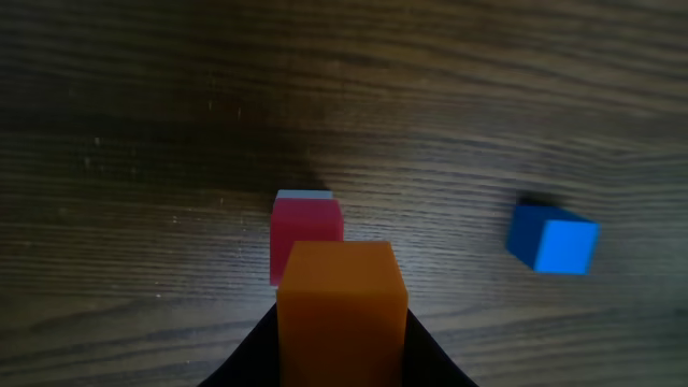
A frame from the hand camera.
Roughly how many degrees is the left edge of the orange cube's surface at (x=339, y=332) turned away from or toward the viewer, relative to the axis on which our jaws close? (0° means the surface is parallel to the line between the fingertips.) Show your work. Normal (right, down, forward): (0.06, 0.20, -0.98)
Line between the fingertips: (1.00, 0.01, -0.04)
Result: toward by 6 degrees
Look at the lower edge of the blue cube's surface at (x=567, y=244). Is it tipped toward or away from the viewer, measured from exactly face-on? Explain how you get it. Normal (right, down, forward): (0.07, 0.22, -0.97)
Result: away
